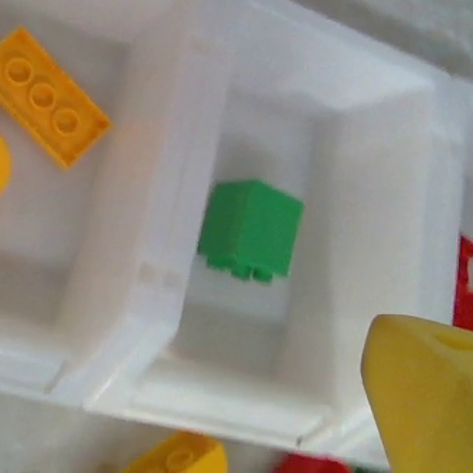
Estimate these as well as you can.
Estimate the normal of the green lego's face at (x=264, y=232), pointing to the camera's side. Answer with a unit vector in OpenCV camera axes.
[0.54, -0.01, -0.84]

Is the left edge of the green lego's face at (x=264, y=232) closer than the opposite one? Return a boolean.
true

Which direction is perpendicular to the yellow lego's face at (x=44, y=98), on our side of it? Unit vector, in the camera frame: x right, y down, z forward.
[0.46, 0.06, -0.88]

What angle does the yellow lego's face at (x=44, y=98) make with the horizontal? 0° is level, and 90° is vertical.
6°

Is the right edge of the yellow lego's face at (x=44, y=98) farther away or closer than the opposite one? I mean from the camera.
farther away

